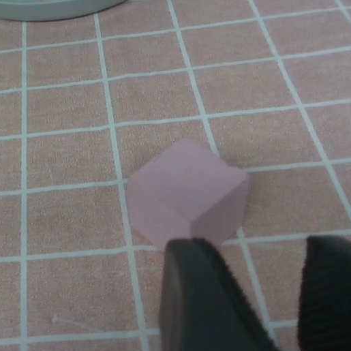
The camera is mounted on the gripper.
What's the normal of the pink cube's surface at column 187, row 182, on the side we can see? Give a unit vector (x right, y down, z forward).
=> [0.03, -0.65, -0.76]
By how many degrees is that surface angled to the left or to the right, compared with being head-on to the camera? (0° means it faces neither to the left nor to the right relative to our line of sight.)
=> Right by 3 deg
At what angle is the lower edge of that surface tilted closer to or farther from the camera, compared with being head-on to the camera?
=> Closer by 40 deg
